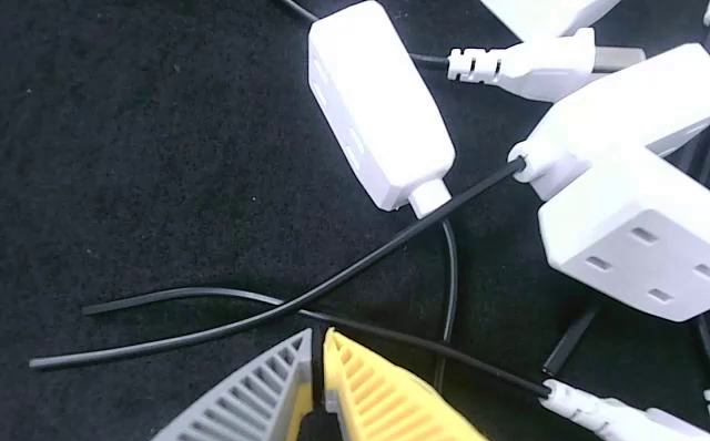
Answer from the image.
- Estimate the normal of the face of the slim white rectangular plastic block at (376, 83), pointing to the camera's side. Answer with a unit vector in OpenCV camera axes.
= [0.07, -0.19, -0.98]
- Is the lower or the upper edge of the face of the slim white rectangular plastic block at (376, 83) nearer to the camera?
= lower
